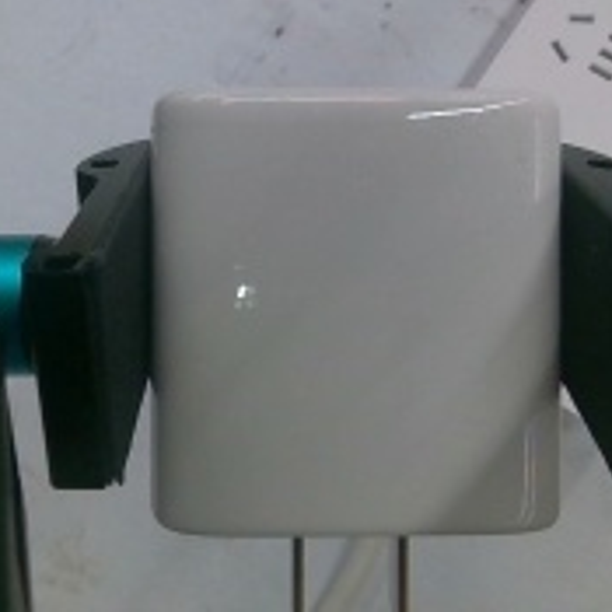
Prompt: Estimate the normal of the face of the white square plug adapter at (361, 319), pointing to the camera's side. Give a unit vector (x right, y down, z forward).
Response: (0.03, 0.12, -0.99)

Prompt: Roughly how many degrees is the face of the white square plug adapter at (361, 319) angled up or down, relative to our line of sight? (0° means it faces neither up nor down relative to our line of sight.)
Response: 8° down.

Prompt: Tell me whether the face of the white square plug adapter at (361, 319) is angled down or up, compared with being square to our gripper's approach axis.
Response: Up.

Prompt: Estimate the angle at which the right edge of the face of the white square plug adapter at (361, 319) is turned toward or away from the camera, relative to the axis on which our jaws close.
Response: 0°.

